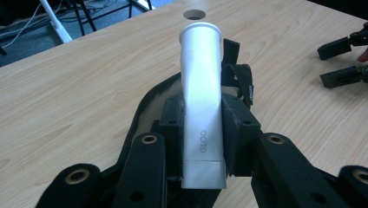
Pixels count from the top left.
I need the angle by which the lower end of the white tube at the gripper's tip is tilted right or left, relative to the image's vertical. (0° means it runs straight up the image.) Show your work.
Ends: lower 202,188; upper 200,22
Result: 1° right

